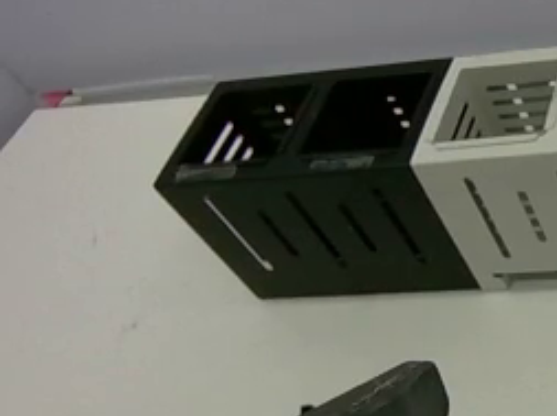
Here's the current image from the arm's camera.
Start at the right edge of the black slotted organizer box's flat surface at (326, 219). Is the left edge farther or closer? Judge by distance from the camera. Farther.
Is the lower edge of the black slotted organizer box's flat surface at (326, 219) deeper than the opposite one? Yes.
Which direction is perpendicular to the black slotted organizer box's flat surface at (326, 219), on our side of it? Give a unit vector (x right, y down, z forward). (-0.35, 0.75, -0.57)
